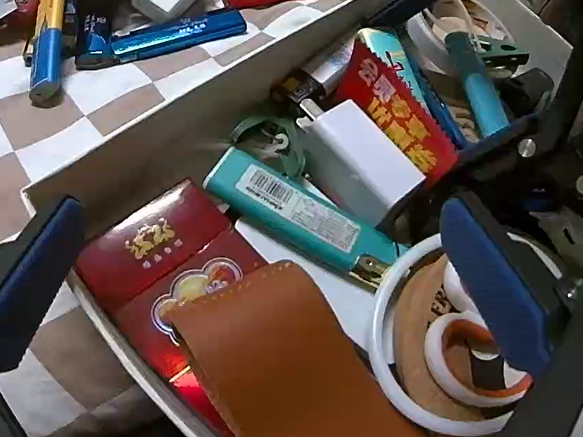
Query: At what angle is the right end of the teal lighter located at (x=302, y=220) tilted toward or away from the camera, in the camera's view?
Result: away by 3 deg
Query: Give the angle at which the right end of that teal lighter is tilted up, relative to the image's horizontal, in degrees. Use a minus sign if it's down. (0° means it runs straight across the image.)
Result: -33
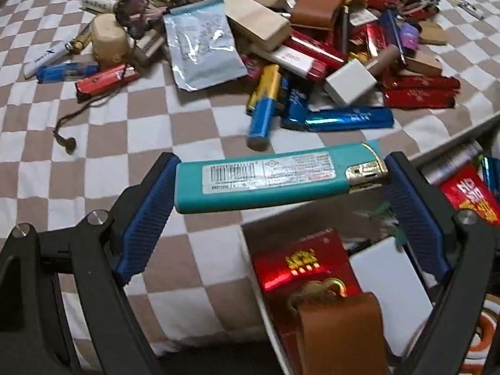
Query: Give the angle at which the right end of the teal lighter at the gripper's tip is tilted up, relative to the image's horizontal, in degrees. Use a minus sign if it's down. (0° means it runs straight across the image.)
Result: 9
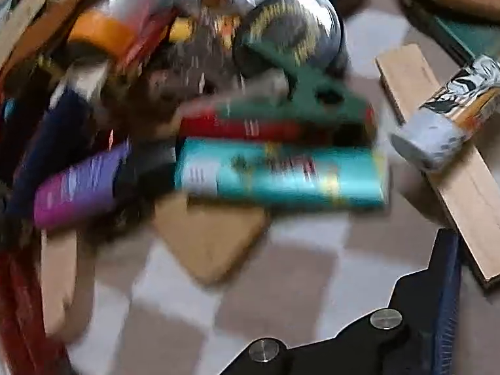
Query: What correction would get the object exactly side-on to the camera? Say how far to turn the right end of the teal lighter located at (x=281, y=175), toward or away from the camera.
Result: turn it away from the camera by 19 deg
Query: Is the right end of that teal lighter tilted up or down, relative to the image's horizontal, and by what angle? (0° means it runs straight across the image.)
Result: down by 5 deg
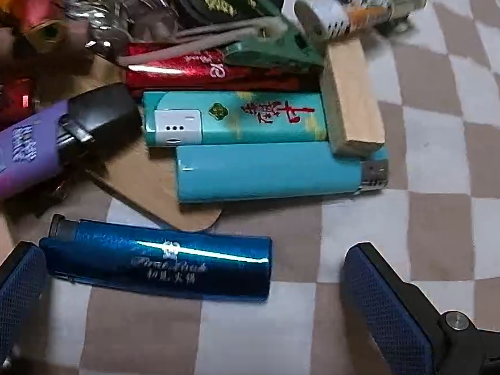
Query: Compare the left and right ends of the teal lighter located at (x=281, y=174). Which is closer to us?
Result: left
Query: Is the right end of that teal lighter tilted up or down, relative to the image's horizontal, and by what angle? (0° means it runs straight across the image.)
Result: down by 1 deg
